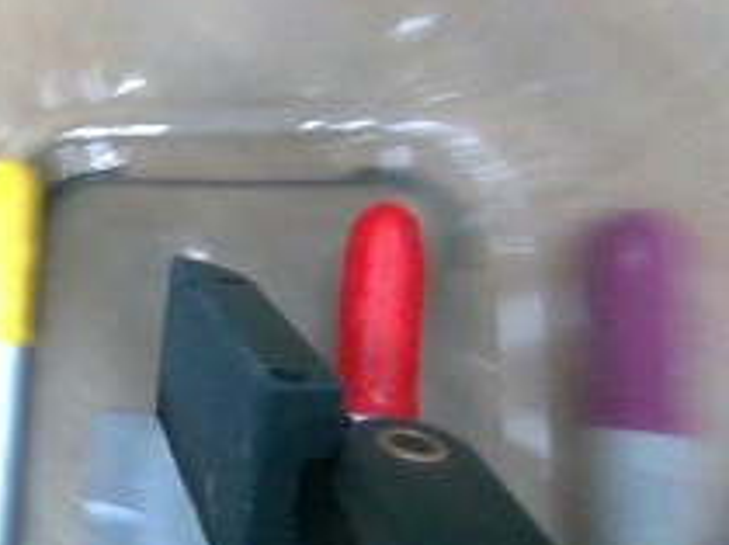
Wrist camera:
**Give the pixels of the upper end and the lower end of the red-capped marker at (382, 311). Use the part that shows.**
(384, 202) and (379, 420)

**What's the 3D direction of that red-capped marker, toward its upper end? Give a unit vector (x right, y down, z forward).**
x=0.02, y=-0.96, z=0.26

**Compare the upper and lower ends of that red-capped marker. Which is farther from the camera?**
Upper

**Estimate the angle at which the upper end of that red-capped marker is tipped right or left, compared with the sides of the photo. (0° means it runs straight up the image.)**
Right by 1 degree

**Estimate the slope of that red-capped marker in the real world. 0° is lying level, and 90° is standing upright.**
2 degrees

